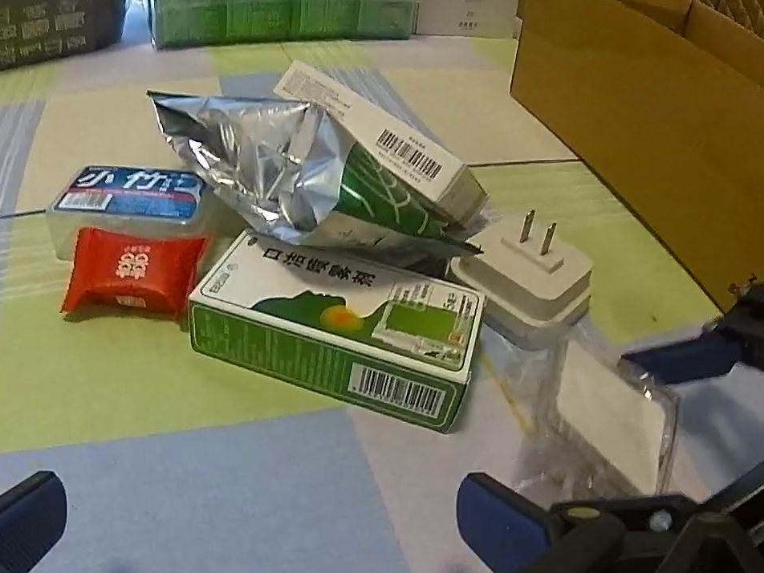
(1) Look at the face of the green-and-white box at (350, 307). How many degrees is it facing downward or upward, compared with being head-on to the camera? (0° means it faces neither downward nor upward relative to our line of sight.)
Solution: 48° up
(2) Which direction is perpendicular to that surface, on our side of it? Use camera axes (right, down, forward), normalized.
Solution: x=0.15, y=-0.76, z=-0.63
